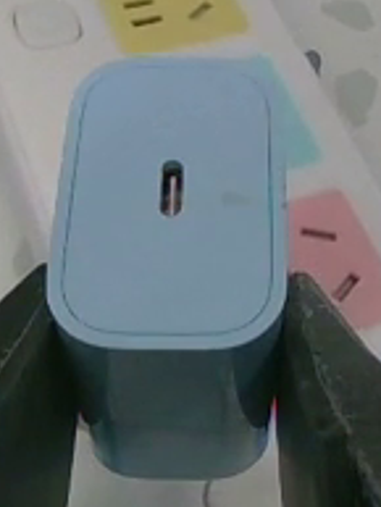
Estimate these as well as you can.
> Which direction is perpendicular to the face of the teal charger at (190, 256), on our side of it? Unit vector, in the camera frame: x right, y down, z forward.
[-0.02, -0.49, -0.87]
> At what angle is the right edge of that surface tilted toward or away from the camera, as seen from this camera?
1° toward
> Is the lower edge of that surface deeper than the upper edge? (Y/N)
N
